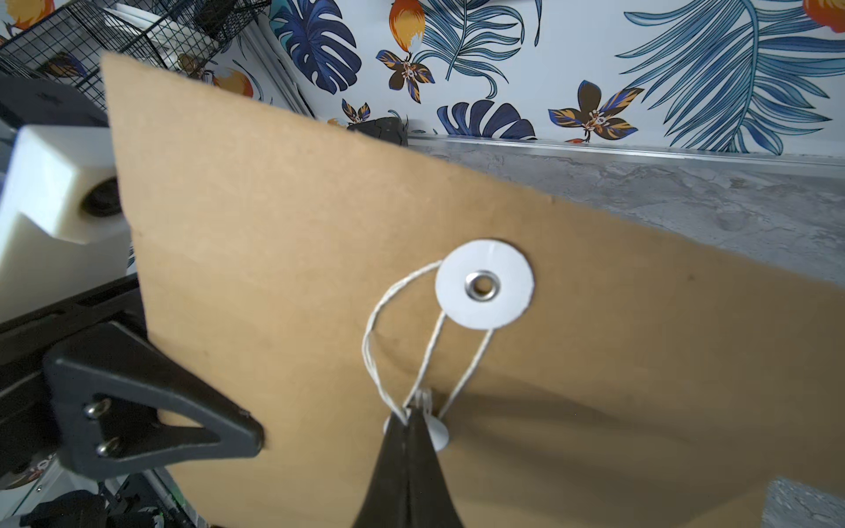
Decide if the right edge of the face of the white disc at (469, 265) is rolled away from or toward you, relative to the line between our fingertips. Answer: Toward
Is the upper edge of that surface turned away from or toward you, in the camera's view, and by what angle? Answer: Toward by 22°
